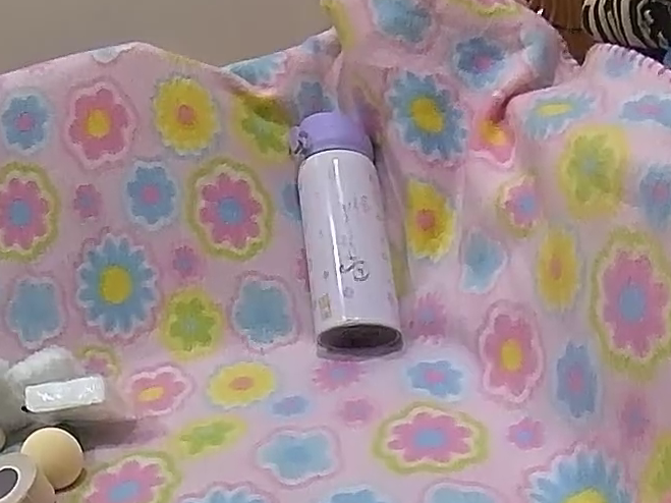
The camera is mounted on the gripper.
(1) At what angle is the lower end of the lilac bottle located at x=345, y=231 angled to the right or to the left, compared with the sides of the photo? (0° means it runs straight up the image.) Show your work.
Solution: Ends: lower x=359, y=353; upper x=326, y=112
Result: right by 8 deg
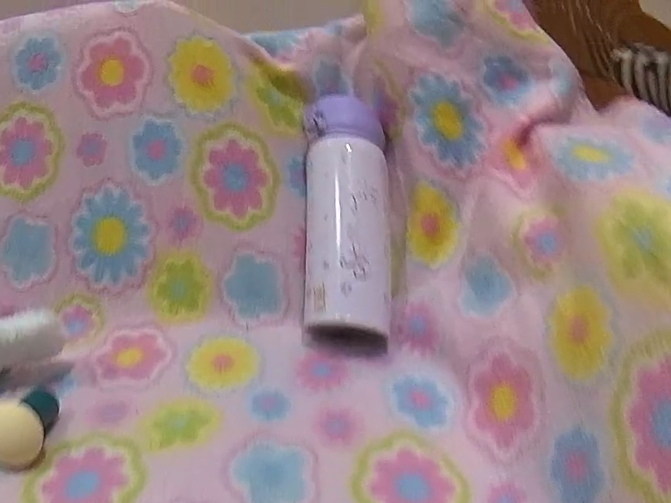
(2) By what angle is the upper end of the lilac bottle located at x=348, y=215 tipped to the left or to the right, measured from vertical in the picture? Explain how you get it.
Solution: Ends: upper x=336, y=95; lower x=351, y=337
Result: left by 4 deg
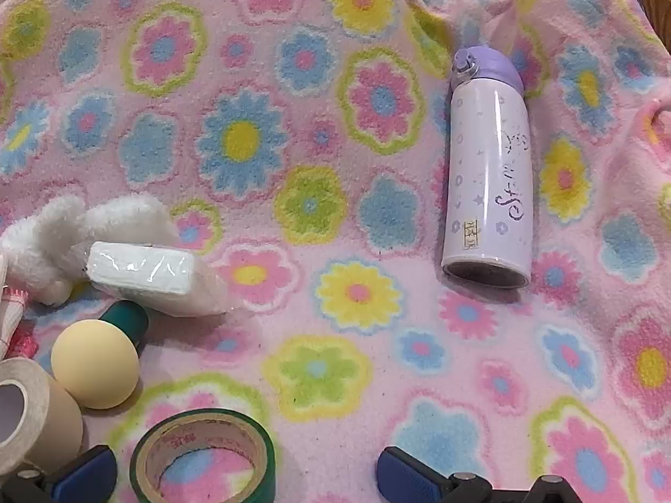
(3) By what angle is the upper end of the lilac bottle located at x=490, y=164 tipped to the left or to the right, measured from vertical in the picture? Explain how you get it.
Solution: Ends: upper x=480, y=45; lower x=484, y=285
Result: left by 1 deg
